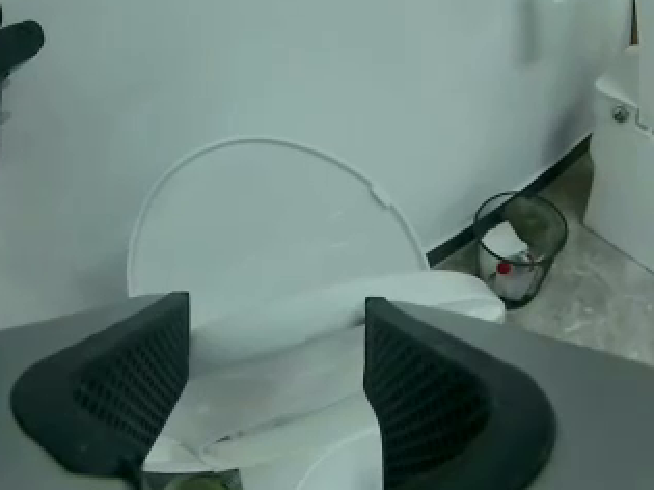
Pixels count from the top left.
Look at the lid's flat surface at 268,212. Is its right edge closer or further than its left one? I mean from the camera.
Further.

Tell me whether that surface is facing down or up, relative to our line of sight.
Down.

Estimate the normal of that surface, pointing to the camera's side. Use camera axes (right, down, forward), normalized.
[0.31, 0.45, -0.84]

